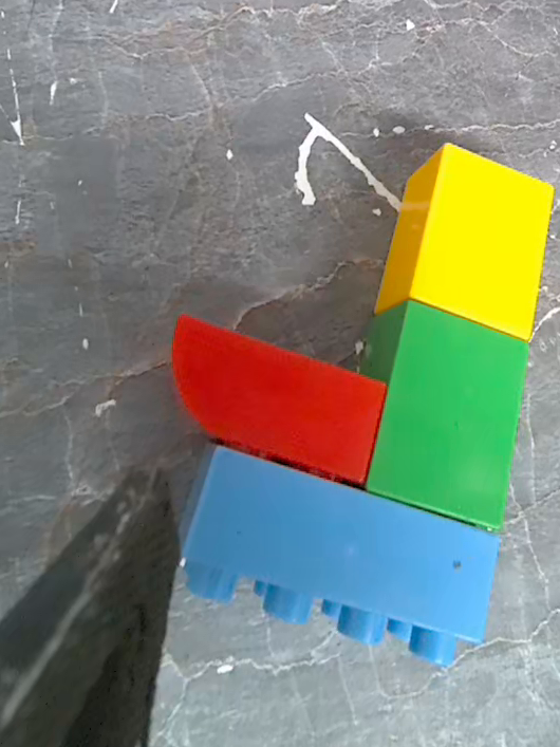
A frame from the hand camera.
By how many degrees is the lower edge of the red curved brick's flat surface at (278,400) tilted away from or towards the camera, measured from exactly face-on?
0°

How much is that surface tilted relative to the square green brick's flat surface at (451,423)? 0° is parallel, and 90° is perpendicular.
1°

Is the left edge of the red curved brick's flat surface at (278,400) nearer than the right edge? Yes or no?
yes

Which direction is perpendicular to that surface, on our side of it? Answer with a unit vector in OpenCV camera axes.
[0.15, -0.03, -0.99]

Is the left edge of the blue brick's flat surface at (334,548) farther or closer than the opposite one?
closer

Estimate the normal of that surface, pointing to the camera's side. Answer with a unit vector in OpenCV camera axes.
[0.14, -0.02, -0.99]

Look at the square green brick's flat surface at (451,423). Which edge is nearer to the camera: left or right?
left

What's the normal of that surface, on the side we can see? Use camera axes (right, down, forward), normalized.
[0.15, -0.05, -0.99]

